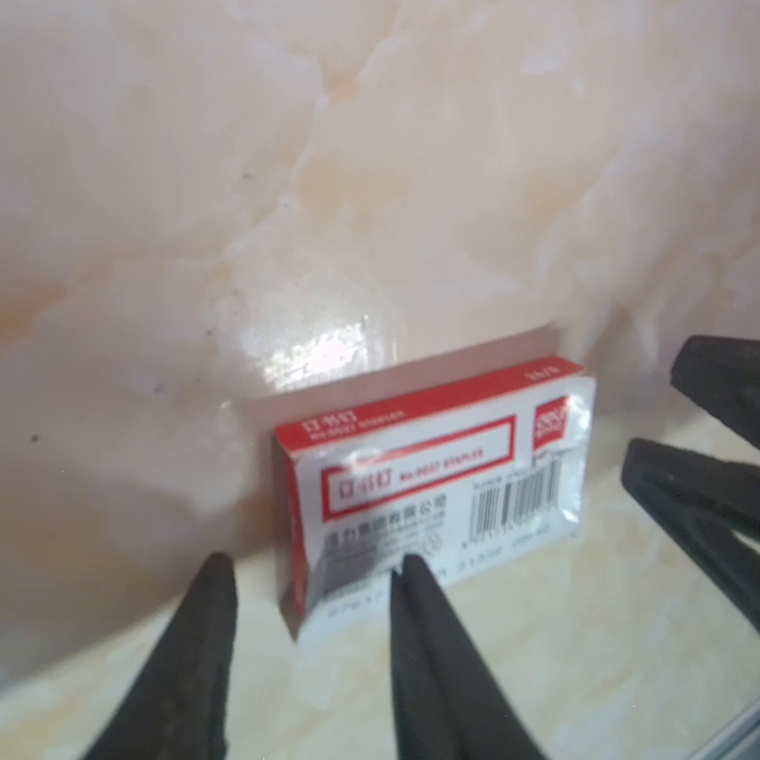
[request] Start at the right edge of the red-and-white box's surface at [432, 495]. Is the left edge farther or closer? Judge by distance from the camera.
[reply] Closer.
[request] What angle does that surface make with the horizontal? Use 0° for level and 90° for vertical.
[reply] 2 degrees.
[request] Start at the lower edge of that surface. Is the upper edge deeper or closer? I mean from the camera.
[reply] Closer.
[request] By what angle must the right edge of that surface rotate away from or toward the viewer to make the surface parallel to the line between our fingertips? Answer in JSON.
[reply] {"turn": "toward", "degrees": 21}
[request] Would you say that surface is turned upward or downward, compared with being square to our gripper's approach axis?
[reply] Up.
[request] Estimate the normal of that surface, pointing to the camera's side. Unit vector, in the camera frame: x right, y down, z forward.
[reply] (0.48, 0.38, -0.79)
